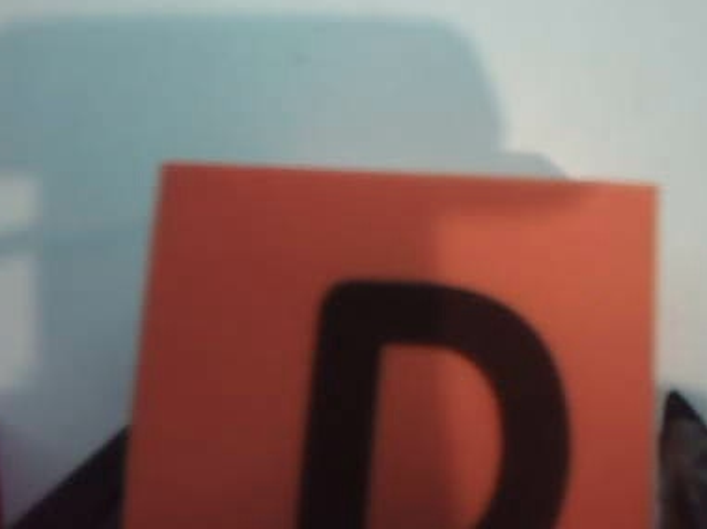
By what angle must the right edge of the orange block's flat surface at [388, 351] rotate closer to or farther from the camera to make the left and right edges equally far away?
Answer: Turn it 5° farther from the camera
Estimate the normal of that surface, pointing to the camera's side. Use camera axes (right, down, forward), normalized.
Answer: [-0.13, 0.02, -0.99]
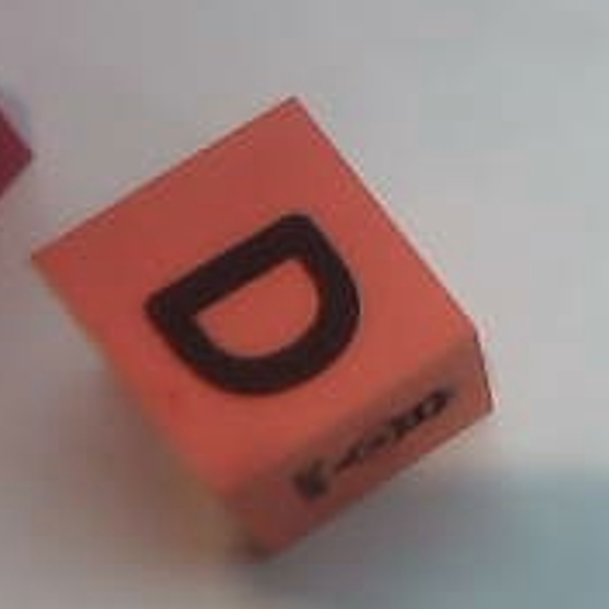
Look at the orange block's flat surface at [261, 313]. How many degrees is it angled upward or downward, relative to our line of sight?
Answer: 21° upward
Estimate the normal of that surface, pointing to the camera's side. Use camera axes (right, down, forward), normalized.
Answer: [-0.14, -0.36, -0.92]
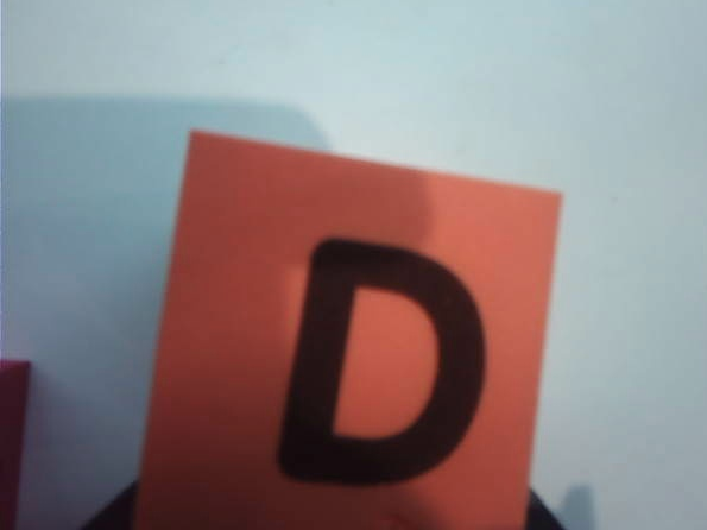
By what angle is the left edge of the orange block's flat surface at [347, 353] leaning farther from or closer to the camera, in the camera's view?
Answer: 5° closer to the camera
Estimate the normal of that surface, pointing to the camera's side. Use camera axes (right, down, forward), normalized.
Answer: [0.09, -0.02, -1.00]
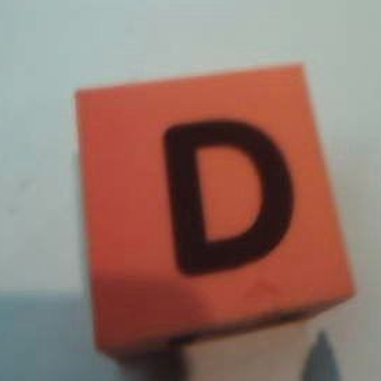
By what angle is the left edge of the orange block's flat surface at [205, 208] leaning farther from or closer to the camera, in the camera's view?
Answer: 2° closer to the camera
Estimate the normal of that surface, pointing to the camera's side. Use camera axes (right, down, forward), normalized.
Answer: [0.01, -0.25, -0.97]
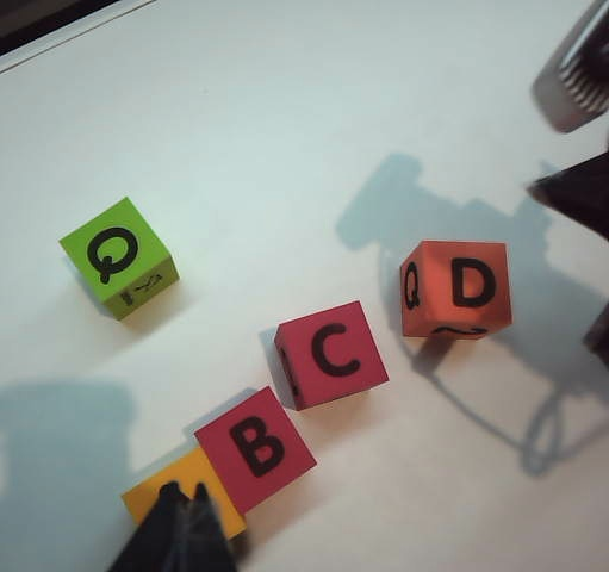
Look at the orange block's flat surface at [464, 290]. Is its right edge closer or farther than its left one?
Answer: Farther
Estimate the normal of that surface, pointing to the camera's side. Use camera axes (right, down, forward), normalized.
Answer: [0.09, -0.27, -0.96]
